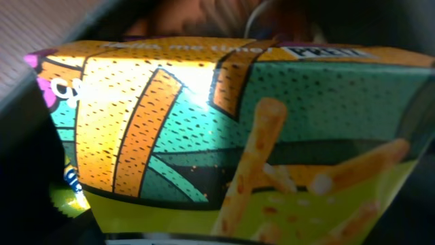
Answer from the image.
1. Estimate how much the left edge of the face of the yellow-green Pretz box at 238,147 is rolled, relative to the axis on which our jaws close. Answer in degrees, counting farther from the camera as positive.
3
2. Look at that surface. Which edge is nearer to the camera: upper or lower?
Upper
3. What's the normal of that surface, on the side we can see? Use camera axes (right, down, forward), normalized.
(-0.06, 0.39, -0.92)
